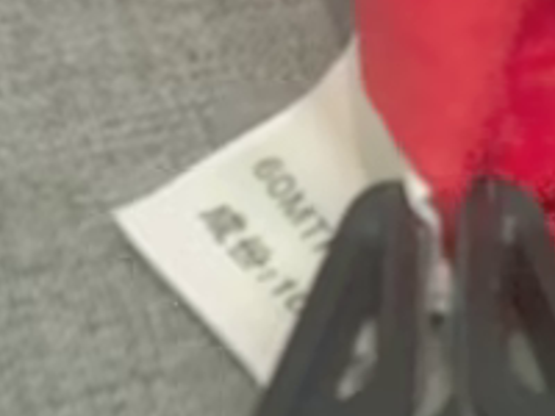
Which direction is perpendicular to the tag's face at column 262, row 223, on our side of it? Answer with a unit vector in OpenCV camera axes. [0.08, -0.53, -0.85]
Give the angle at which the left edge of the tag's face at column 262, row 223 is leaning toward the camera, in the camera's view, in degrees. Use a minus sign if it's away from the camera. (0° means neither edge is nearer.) 5
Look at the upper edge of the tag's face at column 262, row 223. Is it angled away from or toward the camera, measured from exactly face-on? away from the camera
